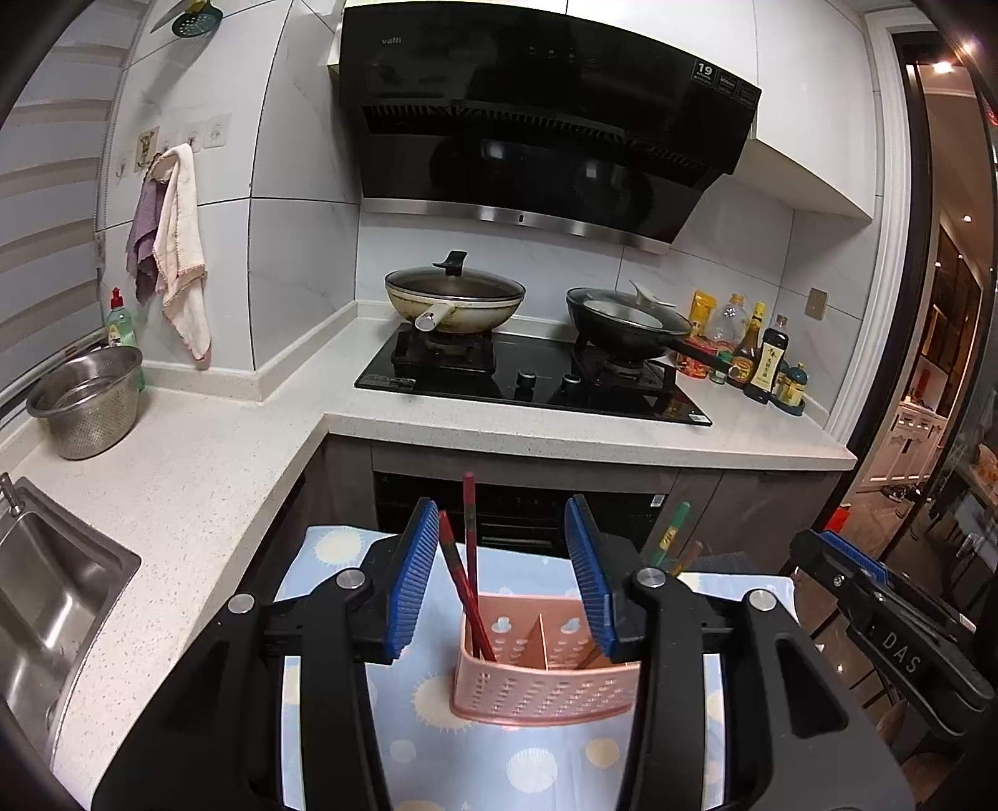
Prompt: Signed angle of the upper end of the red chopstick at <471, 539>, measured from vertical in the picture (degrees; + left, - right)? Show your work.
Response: Ends: upper <468, 471>; lower <474, 606>
Result: 2

